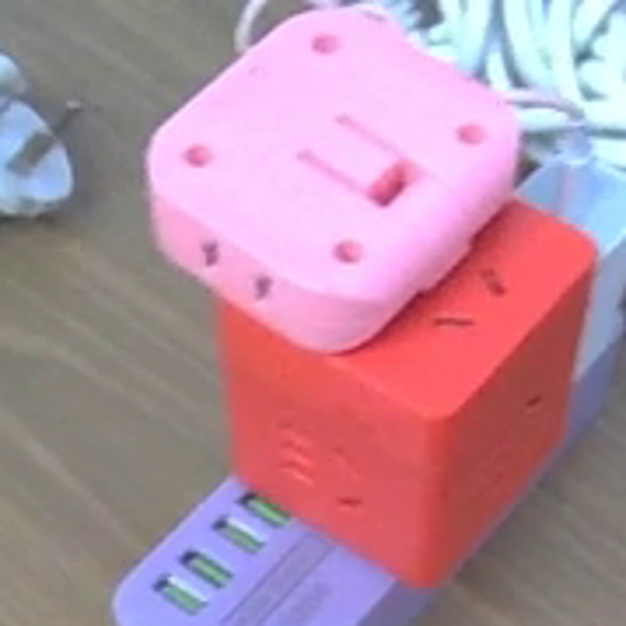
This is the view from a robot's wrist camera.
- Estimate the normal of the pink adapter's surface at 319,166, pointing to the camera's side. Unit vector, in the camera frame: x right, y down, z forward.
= [0.07, -0.65, -0.76]
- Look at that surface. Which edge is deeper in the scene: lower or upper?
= upper
